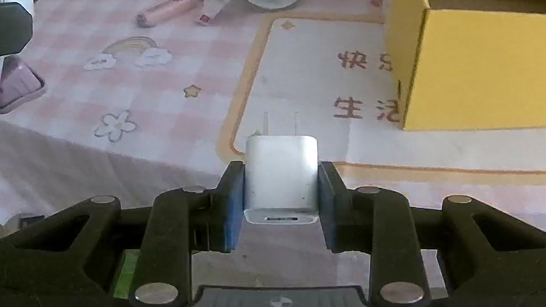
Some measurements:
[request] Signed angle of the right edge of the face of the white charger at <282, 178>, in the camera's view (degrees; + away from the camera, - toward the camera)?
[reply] 3
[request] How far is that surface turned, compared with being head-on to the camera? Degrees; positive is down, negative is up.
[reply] -18
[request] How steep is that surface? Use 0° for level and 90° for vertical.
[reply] 17 degrees
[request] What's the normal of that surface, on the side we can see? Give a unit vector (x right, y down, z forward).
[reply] (0.04, -0.37, -0.93)
